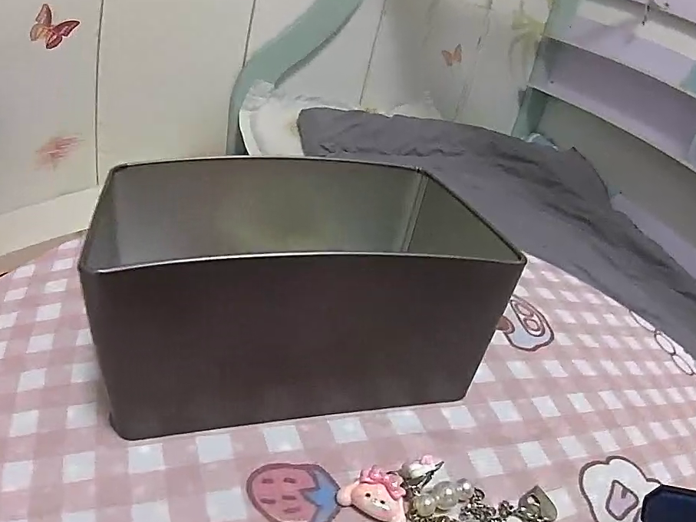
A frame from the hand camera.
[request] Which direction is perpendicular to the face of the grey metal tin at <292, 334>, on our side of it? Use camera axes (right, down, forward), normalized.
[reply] x=0.30, y=0.50, z=-0.81
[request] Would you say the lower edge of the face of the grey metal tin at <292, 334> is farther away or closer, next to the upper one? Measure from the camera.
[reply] farther away
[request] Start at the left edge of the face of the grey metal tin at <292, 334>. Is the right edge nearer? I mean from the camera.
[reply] no
